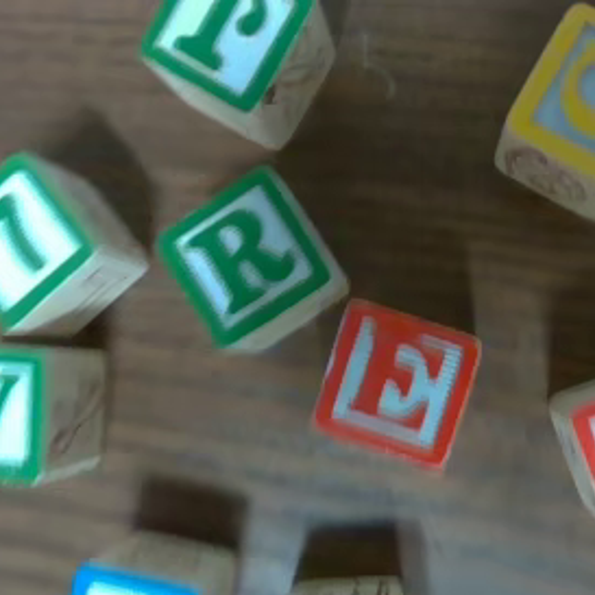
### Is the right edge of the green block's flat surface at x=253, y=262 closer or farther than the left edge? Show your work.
Normal (right, down, forward): (-0.19, -0.09, -0.98)
Result: closer

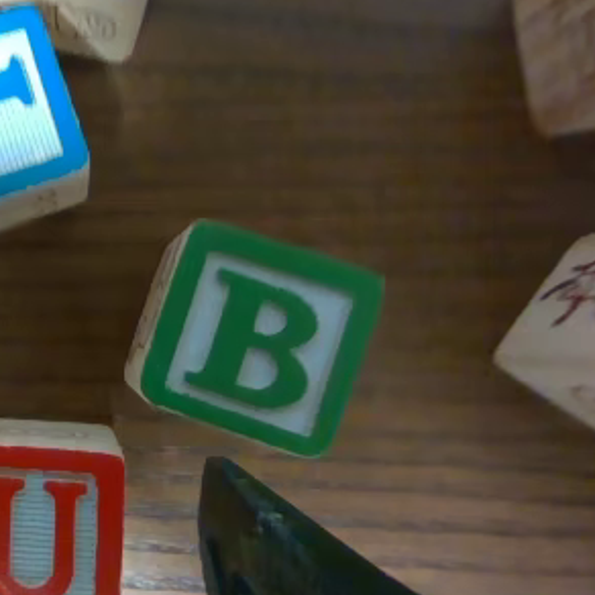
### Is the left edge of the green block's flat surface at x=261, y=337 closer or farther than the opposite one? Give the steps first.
Normal (right, down, forward): (0.30, -0.07, -0.95)
Result: closer

